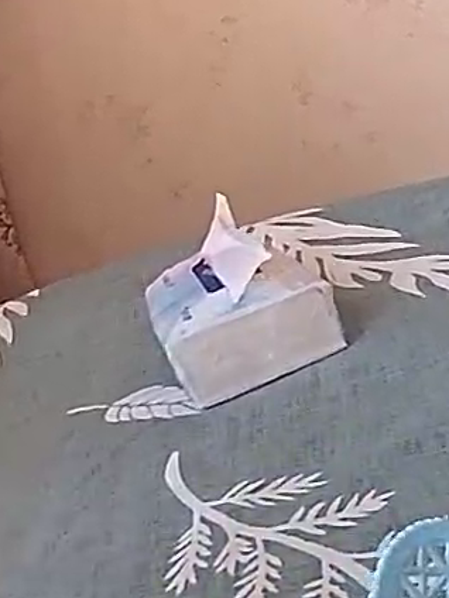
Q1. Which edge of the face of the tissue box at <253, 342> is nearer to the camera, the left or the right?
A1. Left

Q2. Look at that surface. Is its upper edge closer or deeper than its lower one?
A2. Closer

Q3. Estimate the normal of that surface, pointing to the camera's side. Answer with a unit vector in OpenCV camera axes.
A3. [0.16, 0.20, -0.97]

